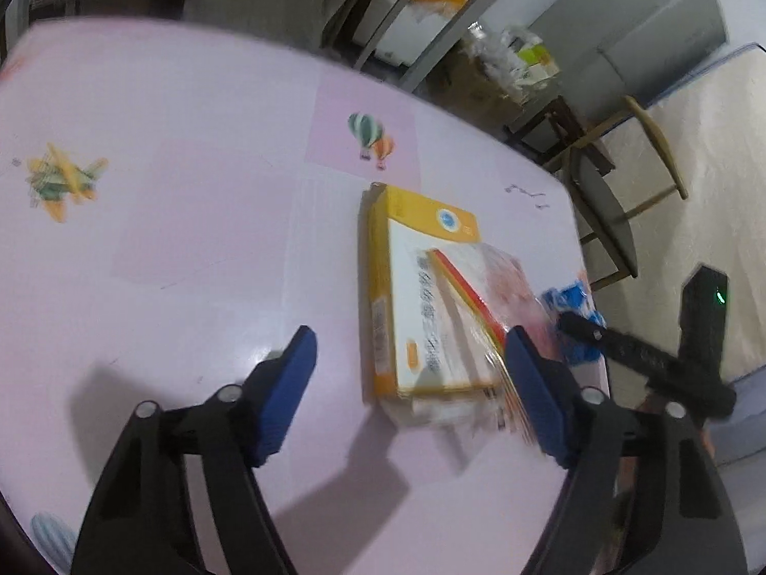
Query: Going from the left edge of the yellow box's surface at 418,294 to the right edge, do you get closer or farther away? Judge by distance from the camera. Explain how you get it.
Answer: Normal (right, down, forward): (0.43, -0.33, -0.84)
Result: farther away
